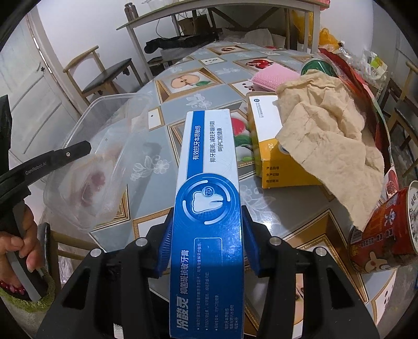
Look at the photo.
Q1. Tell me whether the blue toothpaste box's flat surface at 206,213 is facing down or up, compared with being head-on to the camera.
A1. up

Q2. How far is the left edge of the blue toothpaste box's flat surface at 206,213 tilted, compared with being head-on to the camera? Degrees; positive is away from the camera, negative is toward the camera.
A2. 6

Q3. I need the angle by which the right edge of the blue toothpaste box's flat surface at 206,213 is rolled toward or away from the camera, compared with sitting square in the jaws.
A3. 6 degrees toward

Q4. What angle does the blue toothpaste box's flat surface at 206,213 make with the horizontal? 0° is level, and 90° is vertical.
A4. 4 degrees

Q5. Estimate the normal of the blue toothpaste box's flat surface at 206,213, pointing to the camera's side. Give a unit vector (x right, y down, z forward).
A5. (-0.09, -0.56, -0.82)

